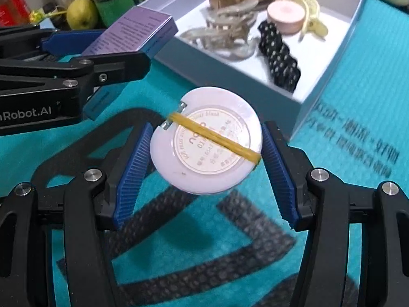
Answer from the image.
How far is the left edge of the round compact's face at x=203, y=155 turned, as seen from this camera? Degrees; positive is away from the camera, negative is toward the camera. 5
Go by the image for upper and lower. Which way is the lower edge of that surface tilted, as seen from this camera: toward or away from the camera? toward the camera
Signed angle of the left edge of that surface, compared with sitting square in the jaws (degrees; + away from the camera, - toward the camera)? 5
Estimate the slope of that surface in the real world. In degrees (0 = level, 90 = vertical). 6 deg
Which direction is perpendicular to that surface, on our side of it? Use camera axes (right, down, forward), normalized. x=-0.09, y=-0.29, z=-0.95
